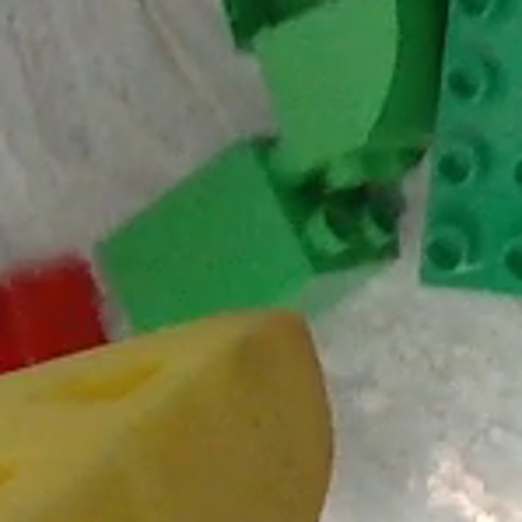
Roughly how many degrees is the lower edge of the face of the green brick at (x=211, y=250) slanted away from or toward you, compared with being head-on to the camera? away by 7 deg
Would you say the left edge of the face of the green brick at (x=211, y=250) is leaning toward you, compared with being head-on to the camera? no
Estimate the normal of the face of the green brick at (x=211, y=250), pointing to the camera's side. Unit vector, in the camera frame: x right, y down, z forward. x=-0.56, y=0.11, z=-0.82
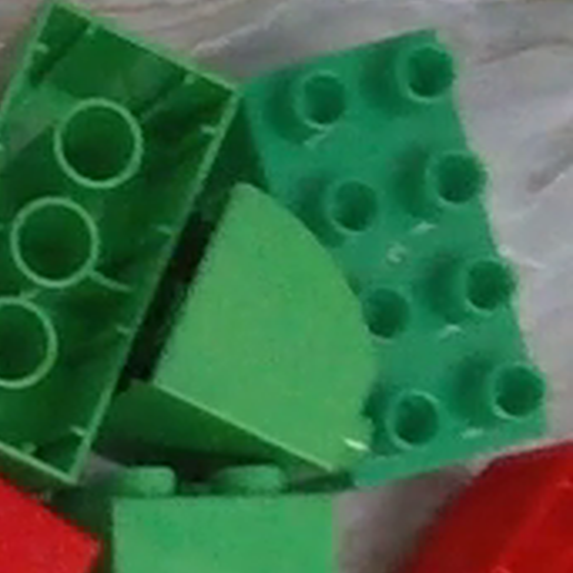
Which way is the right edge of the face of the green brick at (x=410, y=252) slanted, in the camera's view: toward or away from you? away
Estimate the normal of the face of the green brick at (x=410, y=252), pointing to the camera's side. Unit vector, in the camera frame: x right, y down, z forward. x=0.54, y=-0.25, z=-0.80
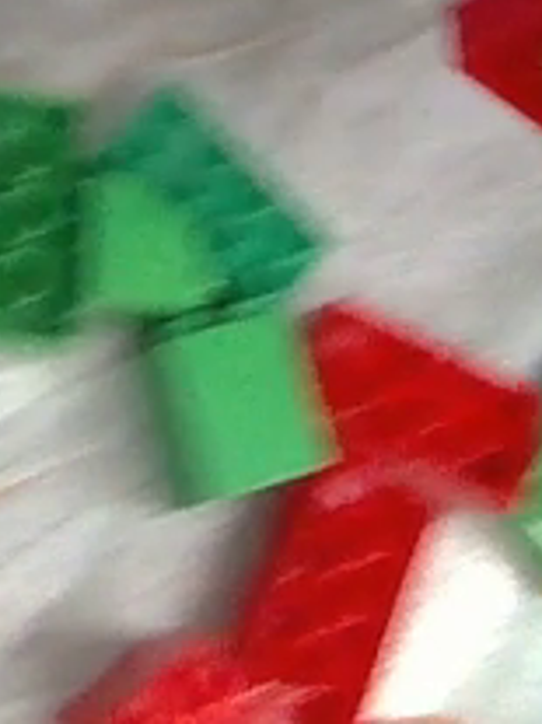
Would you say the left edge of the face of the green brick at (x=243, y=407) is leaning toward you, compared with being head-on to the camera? yes
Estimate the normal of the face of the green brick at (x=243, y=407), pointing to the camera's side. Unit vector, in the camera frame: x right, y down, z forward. x=0.43, y=-0.18, z=-0.89
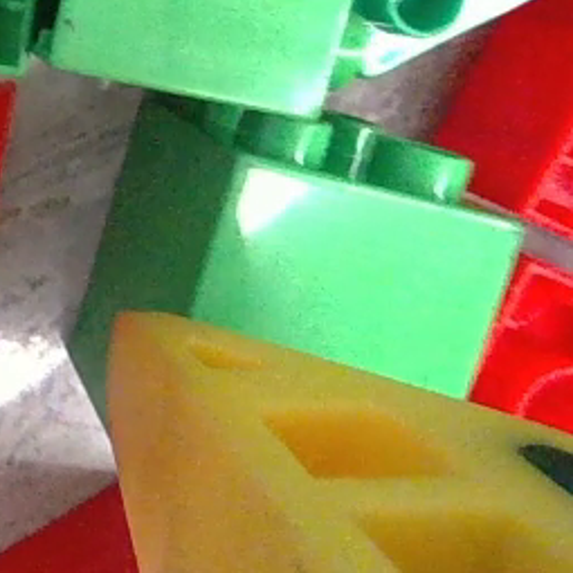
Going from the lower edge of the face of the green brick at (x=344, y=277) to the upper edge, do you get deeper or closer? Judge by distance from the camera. closer
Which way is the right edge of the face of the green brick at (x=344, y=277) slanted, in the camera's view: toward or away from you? away
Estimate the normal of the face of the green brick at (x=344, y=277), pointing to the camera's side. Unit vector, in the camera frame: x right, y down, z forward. x=0.44, y=0.36, z=-0.82
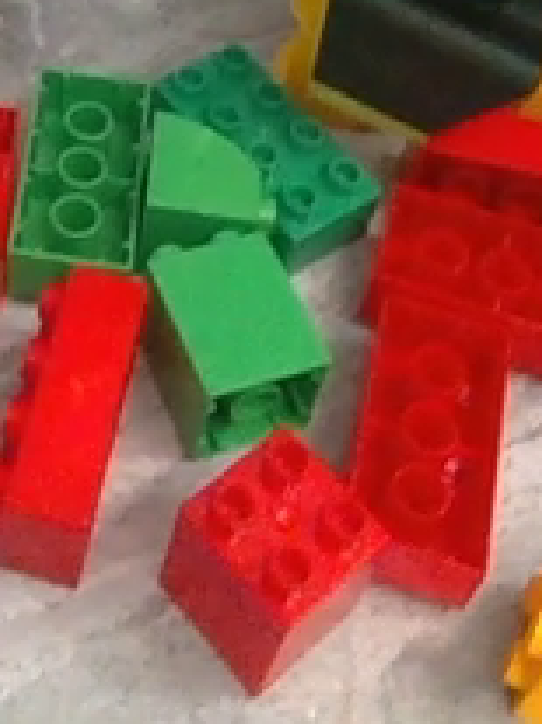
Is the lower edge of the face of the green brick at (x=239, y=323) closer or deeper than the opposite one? closer
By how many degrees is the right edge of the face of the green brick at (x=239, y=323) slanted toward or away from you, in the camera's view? away by 11 deg
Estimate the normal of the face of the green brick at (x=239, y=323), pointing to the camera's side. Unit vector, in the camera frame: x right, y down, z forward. x=0.19, y=-0.50, z=-0.85
